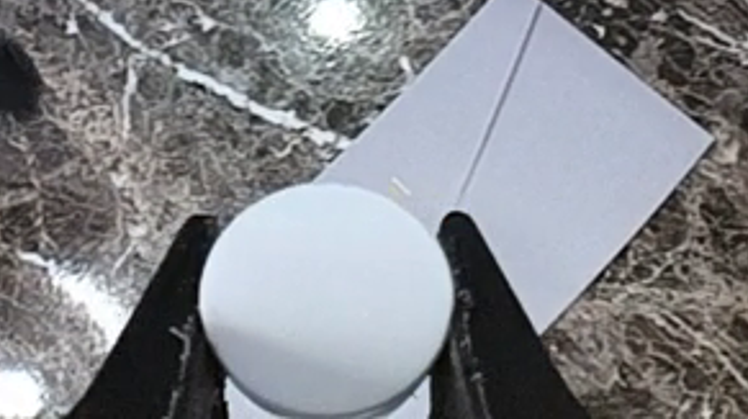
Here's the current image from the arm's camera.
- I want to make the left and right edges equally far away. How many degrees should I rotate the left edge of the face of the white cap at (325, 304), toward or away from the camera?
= Turn it 5 degrees toward the camera
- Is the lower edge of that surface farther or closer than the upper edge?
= Closer
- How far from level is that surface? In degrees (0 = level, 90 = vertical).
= 15 degrees
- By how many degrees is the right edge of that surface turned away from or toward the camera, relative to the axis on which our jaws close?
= 4 degrees toward
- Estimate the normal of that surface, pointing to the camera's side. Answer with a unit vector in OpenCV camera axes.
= x=-0.03, y=-0.28, z=-0.96
